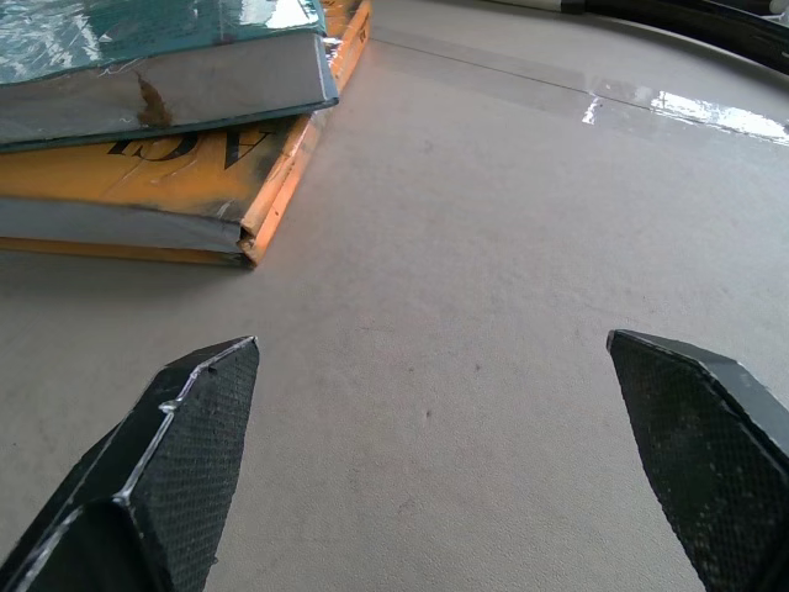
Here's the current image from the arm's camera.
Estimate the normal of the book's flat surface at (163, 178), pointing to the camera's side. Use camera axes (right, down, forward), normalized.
x=0.02, y=-0.67, z=-0.74

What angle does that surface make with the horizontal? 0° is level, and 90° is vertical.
3 deg

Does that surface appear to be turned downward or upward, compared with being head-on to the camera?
upward

